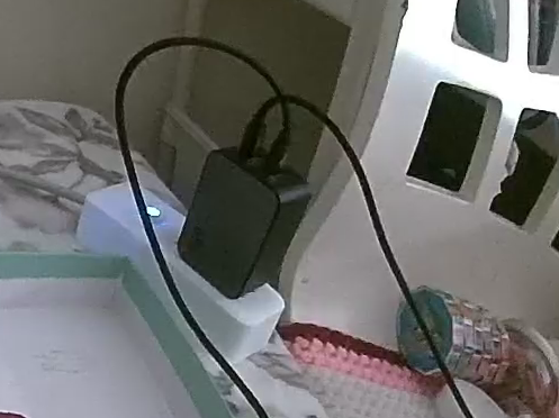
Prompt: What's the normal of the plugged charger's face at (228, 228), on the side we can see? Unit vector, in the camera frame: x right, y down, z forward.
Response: [-0.44, 0.21, -0.87]

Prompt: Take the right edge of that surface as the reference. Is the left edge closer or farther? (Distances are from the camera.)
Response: farther

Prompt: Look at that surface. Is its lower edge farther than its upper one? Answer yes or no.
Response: yes

